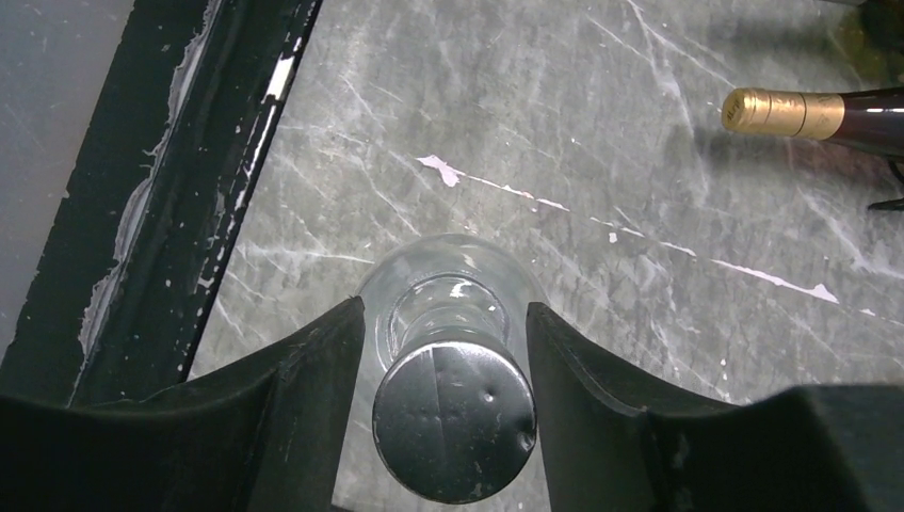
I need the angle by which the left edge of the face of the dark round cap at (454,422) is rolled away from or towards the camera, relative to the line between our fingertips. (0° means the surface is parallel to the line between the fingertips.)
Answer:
1 deg towards the camera
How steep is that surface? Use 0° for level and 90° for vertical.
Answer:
2 deg
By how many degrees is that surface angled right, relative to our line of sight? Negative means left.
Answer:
0
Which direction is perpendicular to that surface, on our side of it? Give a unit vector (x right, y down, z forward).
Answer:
x=-0.01, y=-0.03, z=-1.00
